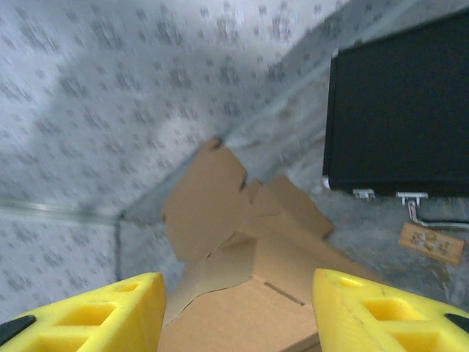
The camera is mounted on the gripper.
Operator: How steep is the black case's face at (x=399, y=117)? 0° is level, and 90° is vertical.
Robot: 1°
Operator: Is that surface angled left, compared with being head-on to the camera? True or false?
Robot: true
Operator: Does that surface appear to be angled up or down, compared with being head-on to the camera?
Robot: up
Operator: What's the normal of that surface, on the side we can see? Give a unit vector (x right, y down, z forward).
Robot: [-0.67, -0.22, -0.71]
